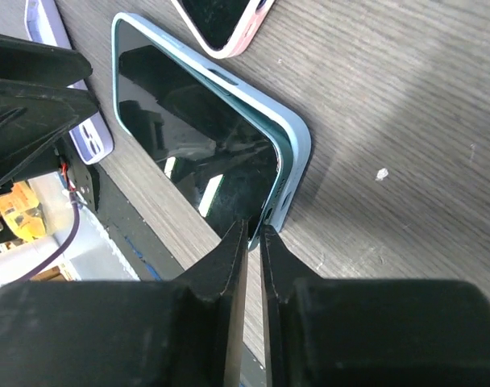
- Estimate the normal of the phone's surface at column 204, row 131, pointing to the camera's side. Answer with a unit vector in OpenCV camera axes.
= (-0.73, 0.33, -0.60)
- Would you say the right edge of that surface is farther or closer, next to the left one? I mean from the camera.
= closer
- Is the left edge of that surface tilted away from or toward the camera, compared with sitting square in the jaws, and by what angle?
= away by 45 deg
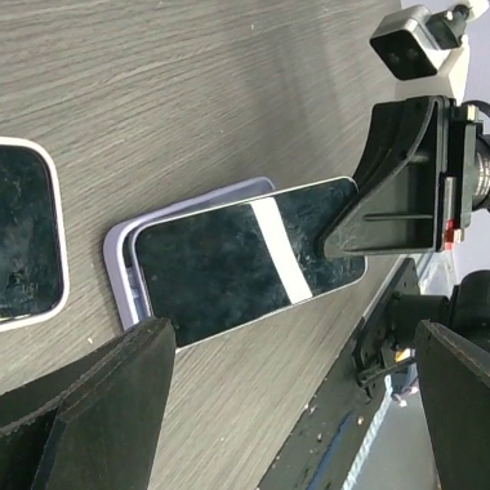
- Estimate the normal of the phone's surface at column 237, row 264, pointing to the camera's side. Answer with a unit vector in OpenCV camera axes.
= (0.44, 0.08, -0.89)
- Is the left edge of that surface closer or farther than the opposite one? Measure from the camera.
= closer
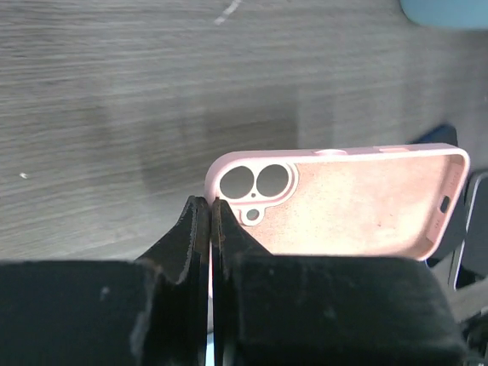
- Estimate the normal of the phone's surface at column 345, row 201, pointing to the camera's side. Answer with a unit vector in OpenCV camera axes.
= (0.33, 0.43, -0.84)
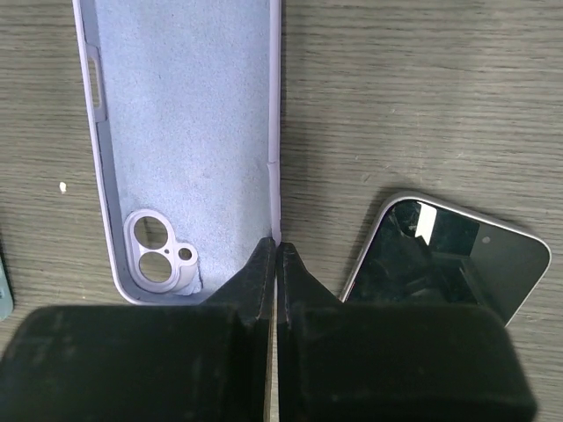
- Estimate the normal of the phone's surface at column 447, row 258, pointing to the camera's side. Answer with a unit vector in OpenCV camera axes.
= (-0.14, 0.34, -0.93)
